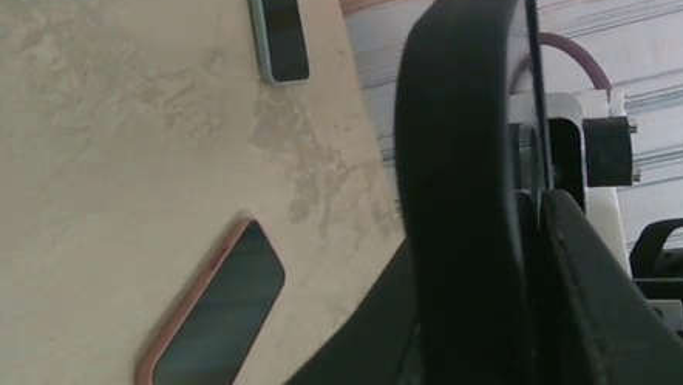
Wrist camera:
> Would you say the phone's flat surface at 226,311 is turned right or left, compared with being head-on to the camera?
right
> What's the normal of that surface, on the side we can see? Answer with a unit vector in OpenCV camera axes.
x=0.87, y=-0.14, z=-0.47
